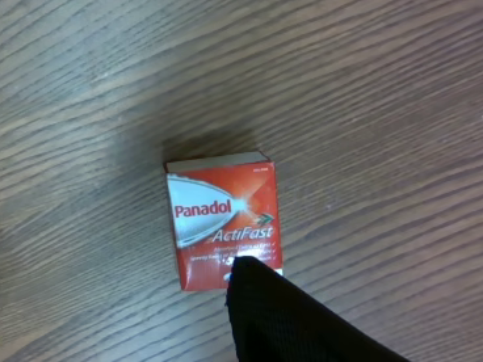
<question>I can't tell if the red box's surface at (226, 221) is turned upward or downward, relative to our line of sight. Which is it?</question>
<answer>Down.</answer>
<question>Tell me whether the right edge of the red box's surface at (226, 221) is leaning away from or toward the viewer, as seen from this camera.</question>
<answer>Away.</answer>
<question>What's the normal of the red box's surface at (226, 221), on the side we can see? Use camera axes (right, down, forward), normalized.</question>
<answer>[0.21, 0.22, -0.95]</answer>
